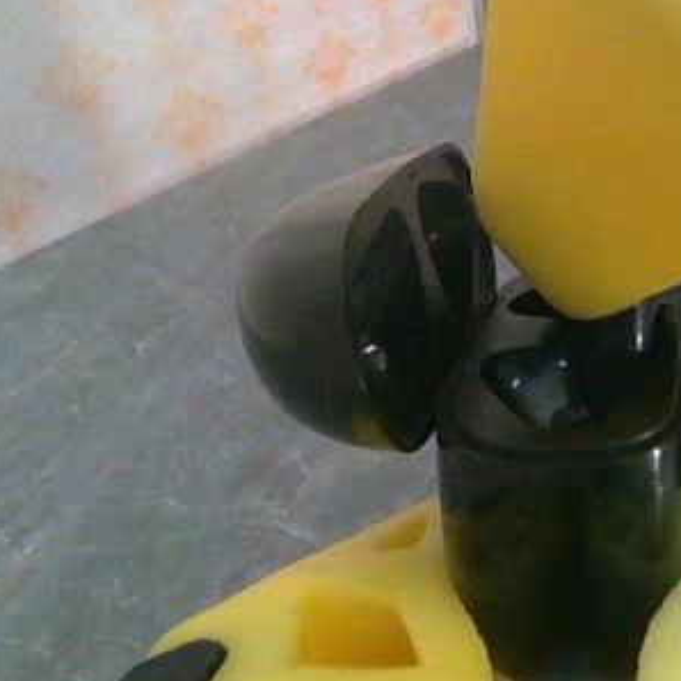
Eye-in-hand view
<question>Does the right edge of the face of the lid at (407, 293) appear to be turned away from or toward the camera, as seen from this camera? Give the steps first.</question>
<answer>Normal (right, down, forward): [0.84, -0.22, -0.49]
Result: away from the camera</answer>
